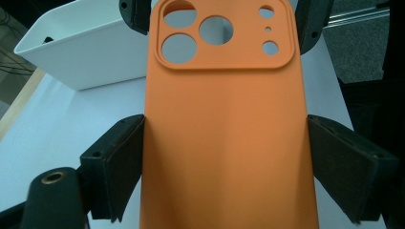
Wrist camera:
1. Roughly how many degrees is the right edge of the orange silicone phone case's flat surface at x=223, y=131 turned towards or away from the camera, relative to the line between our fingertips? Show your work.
Normal (right, down, forward): [0.00, -0.20, -0.98]
Line between the fingertips: [1.00, 0.01, 0.00]
Result: 0°.
